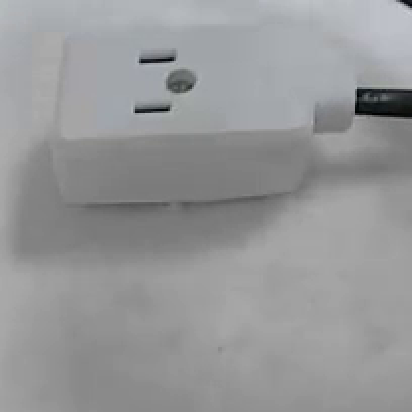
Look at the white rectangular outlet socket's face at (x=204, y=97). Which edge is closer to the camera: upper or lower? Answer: lower
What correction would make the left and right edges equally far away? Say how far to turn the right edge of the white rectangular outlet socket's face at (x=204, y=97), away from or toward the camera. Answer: turn it 1 degree away from the camera
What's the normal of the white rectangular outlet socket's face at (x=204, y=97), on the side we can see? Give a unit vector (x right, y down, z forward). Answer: x=0.00, y=-0.56, z=-0.83
